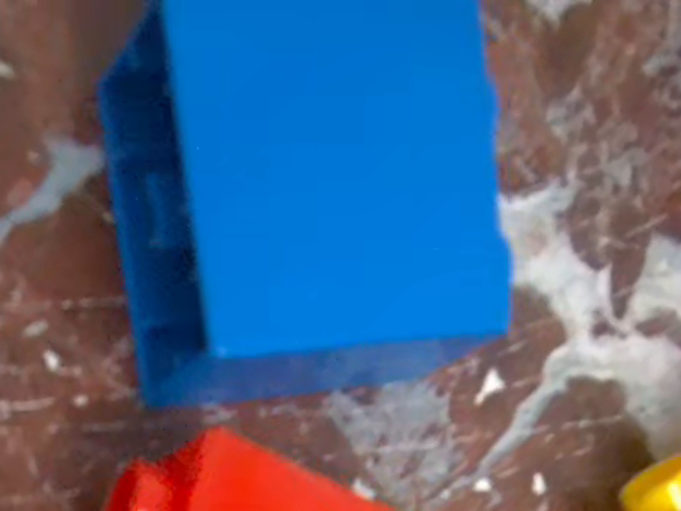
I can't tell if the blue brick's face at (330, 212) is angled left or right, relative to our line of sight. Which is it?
right
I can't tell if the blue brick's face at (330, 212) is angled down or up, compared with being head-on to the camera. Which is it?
up
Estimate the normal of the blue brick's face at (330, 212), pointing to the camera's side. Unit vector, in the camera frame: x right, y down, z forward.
x=0.58, y=-0.35, z=-0.74
